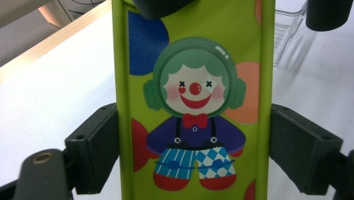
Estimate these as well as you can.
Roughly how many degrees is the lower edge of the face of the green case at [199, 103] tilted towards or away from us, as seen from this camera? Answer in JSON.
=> {"direction": "away", "degrees": 8}
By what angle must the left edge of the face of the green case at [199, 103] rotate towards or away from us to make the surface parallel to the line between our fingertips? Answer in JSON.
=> {"turn": "away", "degrees": 1}
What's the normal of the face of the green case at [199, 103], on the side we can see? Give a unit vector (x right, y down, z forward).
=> [0.01, 0.11, -0.99]
